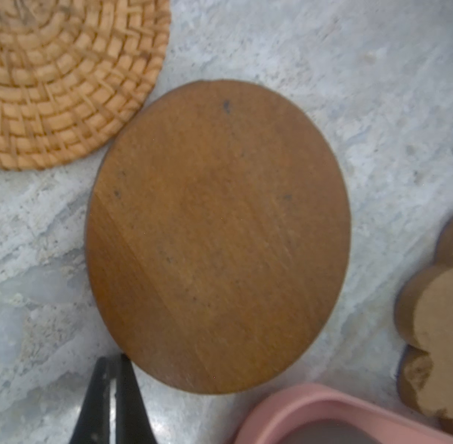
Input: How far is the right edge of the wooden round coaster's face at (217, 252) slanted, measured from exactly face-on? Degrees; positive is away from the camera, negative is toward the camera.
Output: 31
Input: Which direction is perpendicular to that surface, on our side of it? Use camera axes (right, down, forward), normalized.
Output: x=0.54, y=0.07, z=-0.84
